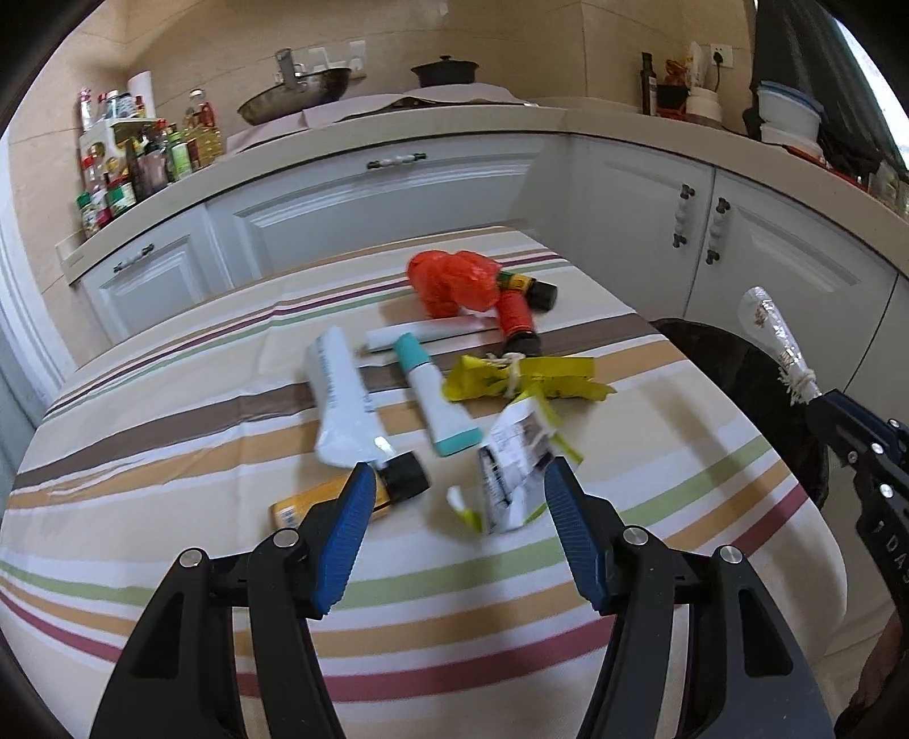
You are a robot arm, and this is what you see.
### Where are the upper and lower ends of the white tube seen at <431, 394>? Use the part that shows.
<401, 335> and <462, 452>

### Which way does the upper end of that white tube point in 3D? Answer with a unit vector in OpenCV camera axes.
x=-0.41, y=-0.66, z=0.63

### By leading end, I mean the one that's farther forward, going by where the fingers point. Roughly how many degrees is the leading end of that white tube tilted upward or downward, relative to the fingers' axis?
Upward by 33°.

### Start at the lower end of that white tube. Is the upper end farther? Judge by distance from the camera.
Yes.

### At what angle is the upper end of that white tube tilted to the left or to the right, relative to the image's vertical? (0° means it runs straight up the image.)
To the left by 28°.

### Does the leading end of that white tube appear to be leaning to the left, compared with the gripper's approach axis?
Yes.

